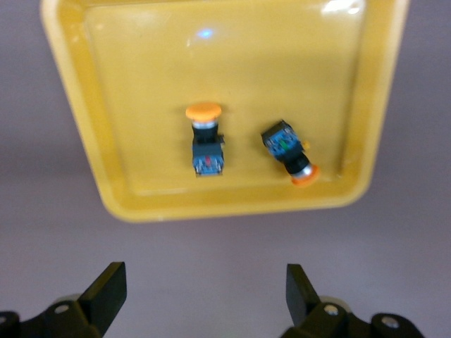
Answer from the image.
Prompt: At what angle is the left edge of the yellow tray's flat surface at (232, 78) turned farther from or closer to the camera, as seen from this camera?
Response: 3 degrees closer to the camera

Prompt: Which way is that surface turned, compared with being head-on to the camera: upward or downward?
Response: downward

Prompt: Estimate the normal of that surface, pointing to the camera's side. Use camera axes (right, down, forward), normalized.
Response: [0.03, 0.46, -0.88]

